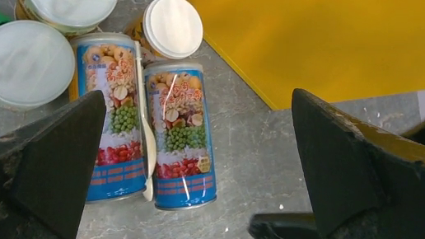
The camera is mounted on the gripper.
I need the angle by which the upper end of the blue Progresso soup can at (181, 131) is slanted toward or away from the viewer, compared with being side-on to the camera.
0°
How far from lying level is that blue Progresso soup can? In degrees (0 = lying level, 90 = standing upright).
1°
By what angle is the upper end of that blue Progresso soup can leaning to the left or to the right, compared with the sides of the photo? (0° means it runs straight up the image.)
left by 3°
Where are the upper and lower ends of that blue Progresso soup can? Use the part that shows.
(177, 61) and (186, 208)
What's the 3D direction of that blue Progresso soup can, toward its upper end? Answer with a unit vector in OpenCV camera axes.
(-0.07, -1.00, 0.02)
